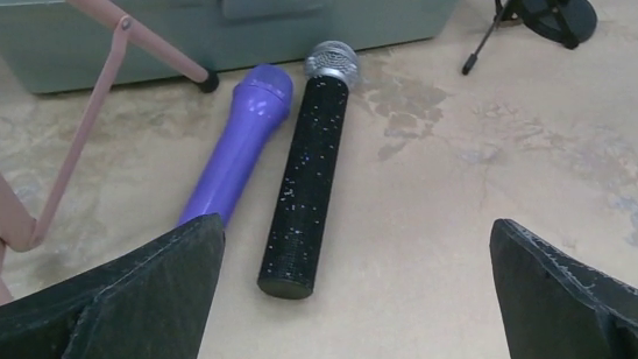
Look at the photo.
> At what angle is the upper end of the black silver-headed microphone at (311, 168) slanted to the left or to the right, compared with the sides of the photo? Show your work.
Ends: upper (339, 42); lower (282, 298)
Result: right by 13 degrees
